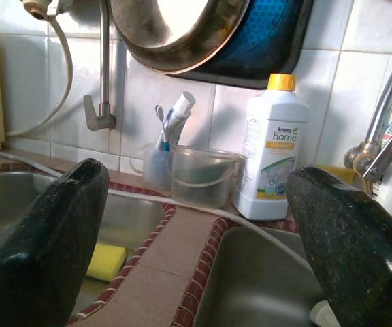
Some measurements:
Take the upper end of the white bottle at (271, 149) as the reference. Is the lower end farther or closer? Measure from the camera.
farther
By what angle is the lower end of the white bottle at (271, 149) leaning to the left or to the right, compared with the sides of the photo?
left by 12°
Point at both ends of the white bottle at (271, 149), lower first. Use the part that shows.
(256, 221) and (286, 74)
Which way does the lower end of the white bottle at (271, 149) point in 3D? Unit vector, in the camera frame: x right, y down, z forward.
x=-0.14, y=0.96, z=0.22
